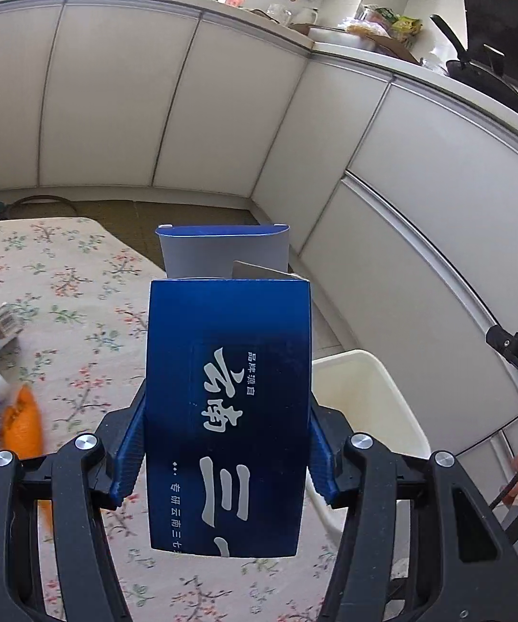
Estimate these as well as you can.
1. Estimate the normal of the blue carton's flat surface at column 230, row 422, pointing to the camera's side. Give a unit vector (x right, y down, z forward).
(0.01, -0.23, -0.97)
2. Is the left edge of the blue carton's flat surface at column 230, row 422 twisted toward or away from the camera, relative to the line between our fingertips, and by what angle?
7 deg away
